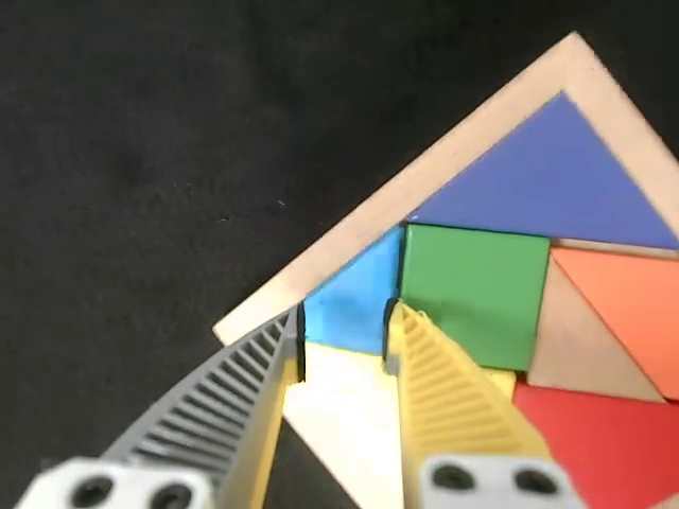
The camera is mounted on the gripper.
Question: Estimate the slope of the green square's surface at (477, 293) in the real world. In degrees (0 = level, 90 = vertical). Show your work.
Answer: Normal (right, down, forward): x=-0.13, y=0.14, z=-0.98
Up: x=-0.10, y=0.17, z=-0.98
Result: 3°

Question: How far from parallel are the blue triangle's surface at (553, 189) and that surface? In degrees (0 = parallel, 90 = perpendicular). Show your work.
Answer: Normal (right, down, forward): x=-0.13, y=0.15, z=-0.98
Other normal: x=-0.13, y=0.14, z=-0.98
Result: 1°

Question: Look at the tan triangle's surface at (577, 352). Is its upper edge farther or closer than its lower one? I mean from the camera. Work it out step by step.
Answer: Normal (right, down, forward): x=-0.13, y=0.12, z=-0.98
Result: closer

